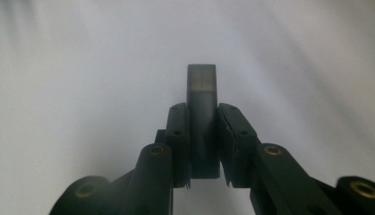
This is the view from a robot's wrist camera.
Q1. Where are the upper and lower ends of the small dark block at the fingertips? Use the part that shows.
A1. (201, 64) and (205, 178)

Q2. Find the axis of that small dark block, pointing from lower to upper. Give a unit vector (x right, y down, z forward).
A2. [-0.03, -1.00, 0.08]

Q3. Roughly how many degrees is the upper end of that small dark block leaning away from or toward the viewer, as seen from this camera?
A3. 1° away

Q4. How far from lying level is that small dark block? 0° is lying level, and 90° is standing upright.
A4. 15°

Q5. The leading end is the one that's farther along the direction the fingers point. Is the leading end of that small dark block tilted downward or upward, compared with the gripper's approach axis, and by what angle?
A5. 67° up

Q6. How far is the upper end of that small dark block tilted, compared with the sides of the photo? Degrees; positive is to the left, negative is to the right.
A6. 2

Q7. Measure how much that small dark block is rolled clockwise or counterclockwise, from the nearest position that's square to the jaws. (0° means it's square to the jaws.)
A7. 2° CCW

